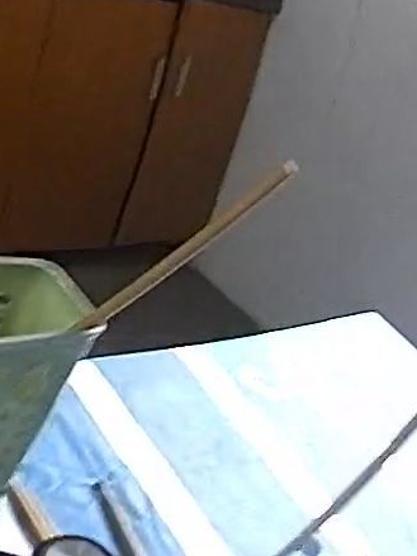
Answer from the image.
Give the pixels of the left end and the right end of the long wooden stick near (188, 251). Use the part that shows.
(75, 333) and (295, 162)
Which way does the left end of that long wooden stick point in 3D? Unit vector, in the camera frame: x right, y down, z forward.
[-0.80, 0.55, 0.23]
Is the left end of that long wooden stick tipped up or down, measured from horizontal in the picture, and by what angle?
38 degrees down
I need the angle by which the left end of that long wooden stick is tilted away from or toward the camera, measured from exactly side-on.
14 degrees away
